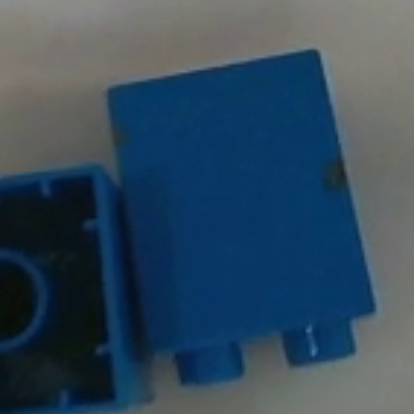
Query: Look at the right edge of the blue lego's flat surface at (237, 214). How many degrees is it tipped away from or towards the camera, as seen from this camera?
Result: Towards the camera by 1 degree.
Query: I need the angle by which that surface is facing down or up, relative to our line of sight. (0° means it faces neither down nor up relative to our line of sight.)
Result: Up by 8 degrees.
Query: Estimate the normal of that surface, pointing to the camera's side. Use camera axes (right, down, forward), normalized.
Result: (-0.05, -0.15, -0.99)
